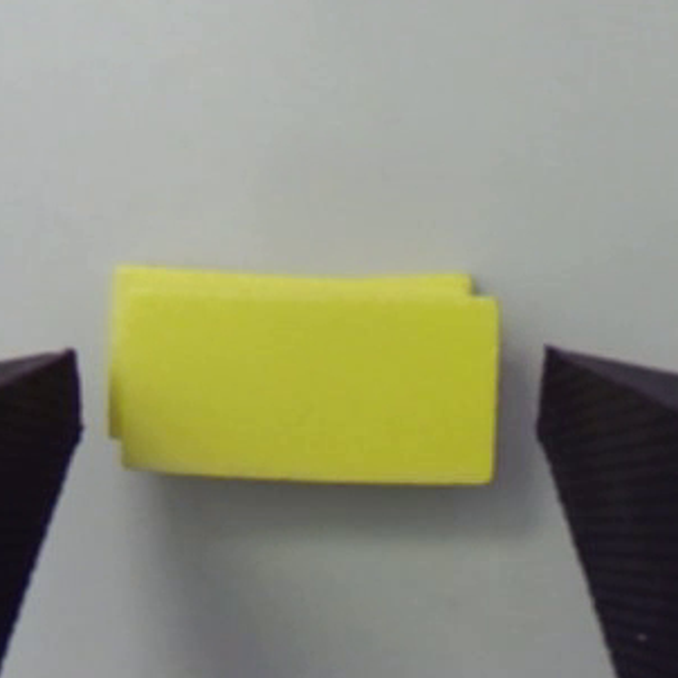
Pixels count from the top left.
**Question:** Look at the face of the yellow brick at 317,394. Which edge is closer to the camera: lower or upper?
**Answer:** Upper

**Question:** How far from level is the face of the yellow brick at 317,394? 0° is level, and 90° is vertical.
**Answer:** 1 degree

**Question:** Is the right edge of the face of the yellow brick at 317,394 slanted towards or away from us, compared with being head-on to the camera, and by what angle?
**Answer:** Towards by 1 degree

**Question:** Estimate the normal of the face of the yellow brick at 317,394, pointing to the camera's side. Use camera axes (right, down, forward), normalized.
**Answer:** (0.01, 0.10, -1.00)

